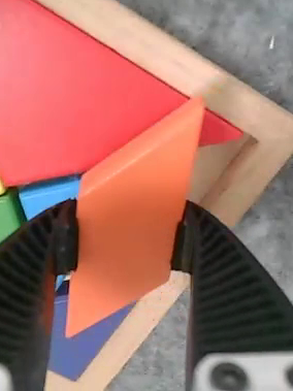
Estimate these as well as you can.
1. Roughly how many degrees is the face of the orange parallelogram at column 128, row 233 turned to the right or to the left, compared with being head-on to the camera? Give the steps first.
Normal (right, down, forward): [0.04, 0.53, -0.85]
Result: 1° to the right.
